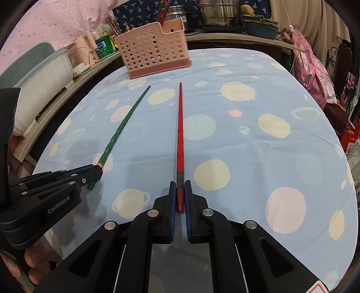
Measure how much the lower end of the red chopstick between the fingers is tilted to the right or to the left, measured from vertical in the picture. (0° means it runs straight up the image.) 0°.
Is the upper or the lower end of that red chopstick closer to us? The lower end.
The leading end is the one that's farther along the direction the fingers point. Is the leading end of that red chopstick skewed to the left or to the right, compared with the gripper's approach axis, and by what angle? 0°.
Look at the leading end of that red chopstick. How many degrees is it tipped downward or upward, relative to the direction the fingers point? Upward by 36°.
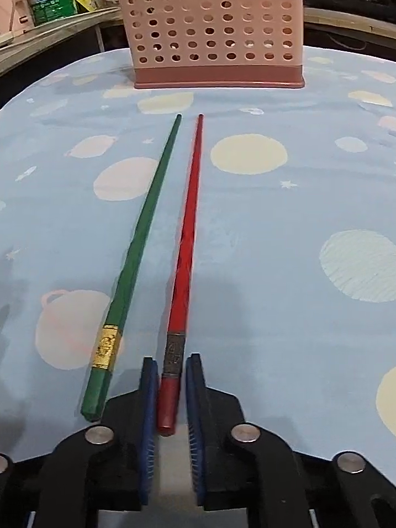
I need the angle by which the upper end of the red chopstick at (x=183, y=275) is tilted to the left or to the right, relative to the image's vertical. To the right by 6°.
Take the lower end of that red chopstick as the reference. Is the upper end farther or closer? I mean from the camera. Farther.
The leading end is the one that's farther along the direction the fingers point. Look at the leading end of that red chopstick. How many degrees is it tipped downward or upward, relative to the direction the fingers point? Upward by 38°.
